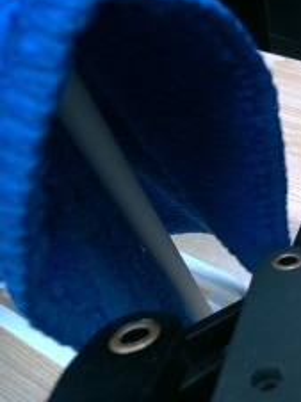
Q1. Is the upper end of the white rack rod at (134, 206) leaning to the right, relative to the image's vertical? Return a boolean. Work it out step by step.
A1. Ends: upper (50, 76); lower (206, 317)
Result: false

